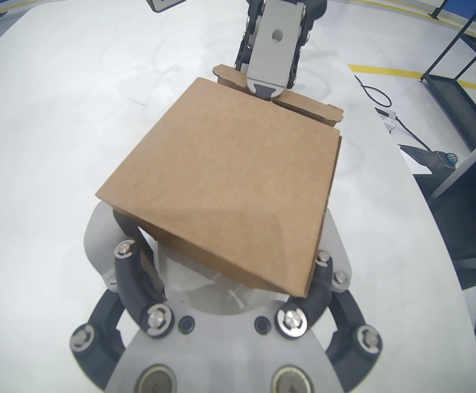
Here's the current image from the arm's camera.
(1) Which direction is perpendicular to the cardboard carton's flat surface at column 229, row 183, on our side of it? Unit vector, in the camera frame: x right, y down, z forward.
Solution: [0.12, -0.44, -0.89]
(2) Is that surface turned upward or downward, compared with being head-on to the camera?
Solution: up
